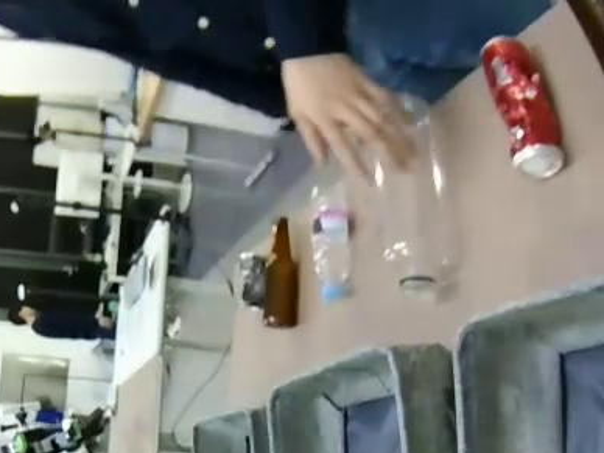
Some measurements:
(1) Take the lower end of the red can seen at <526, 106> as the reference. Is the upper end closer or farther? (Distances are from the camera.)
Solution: Farther
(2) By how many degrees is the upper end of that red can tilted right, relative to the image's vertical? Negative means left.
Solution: -19
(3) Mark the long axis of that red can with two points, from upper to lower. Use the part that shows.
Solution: <499, 36> and <547, 177>
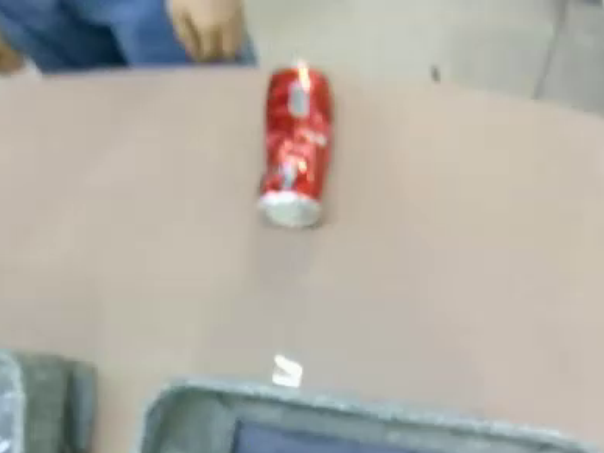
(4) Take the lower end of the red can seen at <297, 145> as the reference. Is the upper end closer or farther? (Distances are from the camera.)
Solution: Farther
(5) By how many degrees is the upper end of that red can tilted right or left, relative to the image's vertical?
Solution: 5° right
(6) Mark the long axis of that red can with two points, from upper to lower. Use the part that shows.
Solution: <303, 64> and <288, 226>
